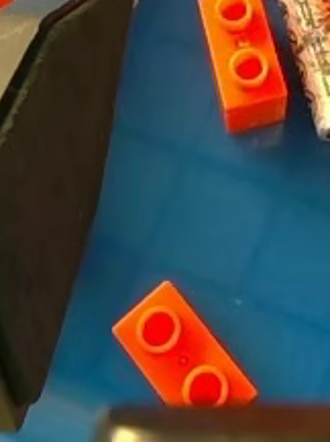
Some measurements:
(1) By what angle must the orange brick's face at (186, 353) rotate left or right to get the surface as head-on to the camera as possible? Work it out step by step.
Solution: Normal (right, down, forward): (-0.04, -0.23, -0.97)
Result: turn it right by 1 degree
